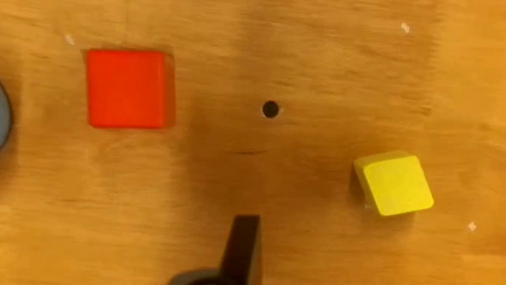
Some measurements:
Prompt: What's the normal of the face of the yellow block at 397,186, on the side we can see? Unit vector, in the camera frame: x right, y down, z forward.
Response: x=0.04, y=-0.21, z=-0.98

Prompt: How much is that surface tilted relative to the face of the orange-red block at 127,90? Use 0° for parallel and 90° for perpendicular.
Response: 22°

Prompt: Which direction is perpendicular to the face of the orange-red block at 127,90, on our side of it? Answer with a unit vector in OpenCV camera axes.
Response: x=0.11, y=0.16, z=-0.98

